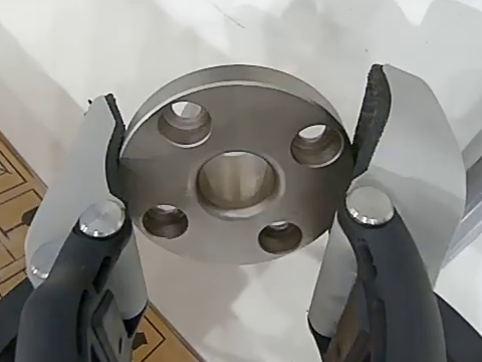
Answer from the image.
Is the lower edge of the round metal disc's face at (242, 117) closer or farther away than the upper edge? farther away
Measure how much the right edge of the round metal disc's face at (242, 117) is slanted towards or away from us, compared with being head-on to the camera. towards us by 2°
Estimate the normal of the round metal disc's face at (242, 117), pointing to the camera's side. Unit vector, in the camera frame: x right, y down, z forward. x=-0.04, y=0.52, z=-0.85
